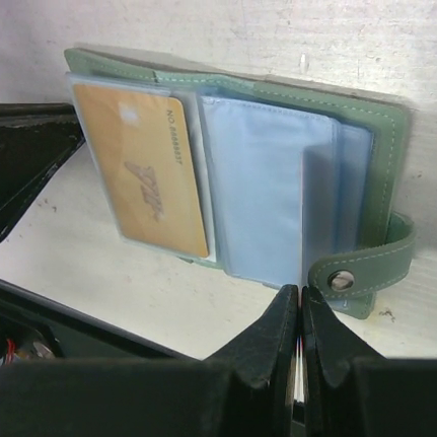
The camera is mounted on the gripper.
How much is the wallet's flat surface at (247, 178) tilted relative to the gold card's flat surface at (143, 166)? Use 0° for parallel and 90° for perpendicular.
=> 1°
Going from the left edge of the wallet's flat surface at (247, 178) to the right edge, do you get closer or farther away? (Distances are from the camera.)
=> closer
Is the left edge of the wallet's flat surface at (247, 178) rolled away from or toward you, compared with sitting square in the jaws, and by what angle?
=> away by 21°
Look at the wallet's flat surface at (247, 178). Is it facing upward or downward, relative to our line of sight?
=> down
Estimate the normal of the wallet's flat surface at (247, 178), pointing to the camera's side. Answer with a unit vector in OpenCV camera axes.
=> x=-0.51, y=0.53, z=-0.68
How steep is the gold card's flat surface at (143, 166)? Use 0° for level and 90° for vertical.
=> 4°
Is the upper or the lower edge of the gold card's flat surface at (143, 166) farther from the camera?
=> lower
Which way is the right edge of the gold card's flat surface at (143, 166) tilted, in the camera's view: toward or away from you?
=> toward
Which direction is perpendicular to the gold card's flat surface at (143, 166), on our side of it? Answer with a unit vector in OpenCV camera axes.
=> x=-0.52, y=0.54, z=-0.67
